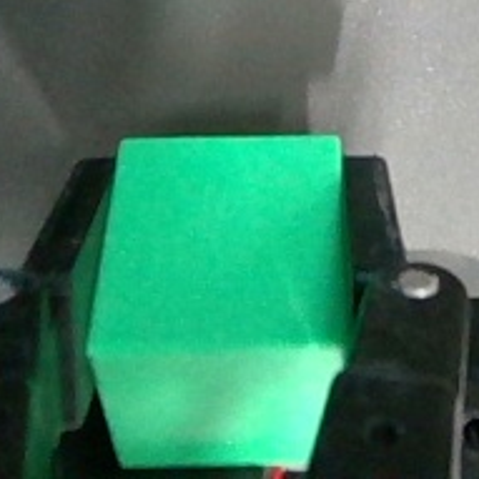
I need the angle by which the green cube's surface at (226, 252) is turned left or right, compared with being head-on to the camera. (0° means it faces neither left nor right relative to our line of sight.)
Left by 3°.
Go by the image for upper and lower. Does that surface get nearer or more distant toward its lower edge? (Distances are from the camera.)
Nearer.
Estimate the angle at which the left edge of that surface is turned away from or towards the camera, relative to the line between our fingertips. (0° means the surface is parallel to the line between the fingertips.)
Towards the camera by 1°.
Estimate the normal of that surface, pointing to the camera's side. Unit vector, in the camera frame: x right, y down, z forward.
[-0.04, -0.59, -0.81]
